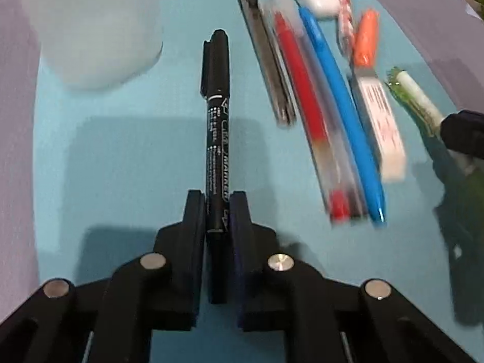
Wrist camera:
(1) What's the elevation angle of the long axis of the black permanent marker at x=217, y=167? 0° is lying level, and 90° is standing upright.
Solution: 3°.
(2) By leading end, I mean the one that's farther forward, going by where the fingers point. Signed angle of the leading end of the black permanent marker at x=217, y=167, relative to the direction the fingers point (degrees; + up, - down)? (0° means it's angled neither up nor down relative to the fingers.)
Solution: 41
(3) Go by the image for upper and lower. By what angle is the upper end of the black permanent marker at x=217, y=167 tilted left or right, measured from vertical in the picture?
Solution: Left by 1°.
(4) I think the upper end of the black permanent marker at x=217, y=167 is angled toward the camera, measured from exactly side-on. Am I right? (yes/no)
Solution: No.
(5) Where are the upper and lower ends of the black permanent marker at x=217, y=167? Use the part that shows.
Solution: x=215, y=29 and x=220, y=303
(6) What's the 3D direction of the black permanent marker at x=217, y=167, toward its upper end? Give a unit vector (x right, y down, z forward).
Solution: (-0.05, -0.92, 0.39)
